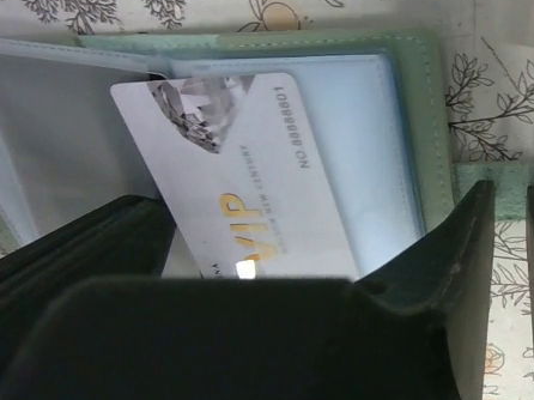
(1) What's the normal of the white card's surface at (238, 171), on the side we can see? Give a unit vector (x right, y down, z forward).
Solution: (-0.41, 0.56, -0.72)
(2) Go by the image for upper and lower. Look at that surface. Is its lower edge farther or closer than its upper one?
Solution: farther
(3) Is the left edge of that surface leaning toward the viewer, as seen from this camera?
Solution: nope
